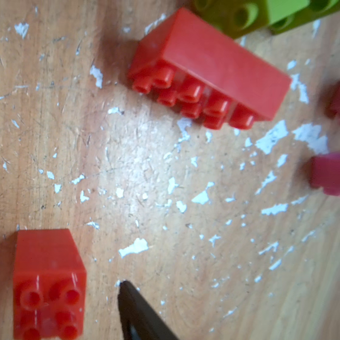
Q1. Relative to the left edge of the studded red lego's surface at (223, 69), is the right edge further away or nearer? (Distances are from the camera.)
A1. Further away.

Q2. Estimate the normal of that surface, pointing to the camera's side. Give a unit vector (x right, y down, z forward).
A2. (0.59, 0.13, -0.80)

